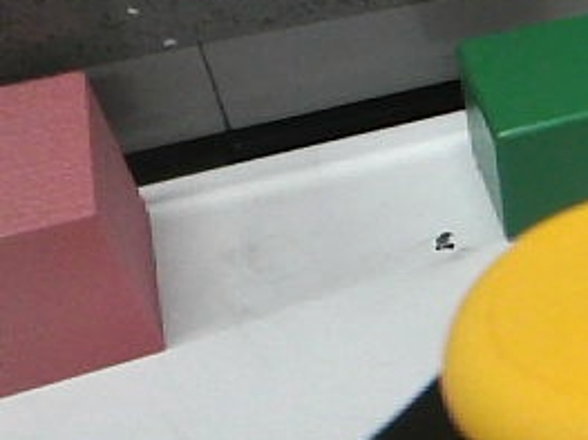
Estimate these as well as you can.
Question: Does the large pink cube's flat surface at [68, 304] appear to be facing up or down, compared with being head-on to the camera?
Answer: down

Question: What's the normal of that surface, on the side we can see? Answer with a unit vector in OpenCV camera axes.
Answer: [0.17, 0.71, -0.69]

